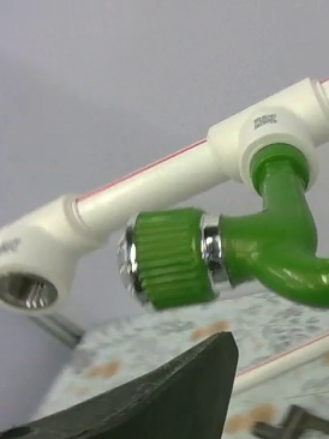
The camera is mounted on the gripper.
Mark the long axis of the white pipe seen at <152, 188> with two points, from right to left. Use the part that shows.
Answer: <217, 159> and <81, 220>
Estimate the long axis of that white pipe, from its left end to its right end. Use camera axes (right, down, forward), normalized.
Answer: (0.83, -0.41, -0.39)
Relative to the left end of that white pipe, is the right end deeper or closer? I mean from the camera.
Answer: Closer
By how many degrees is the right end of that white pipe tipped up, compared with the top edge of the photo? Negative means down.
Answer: 24
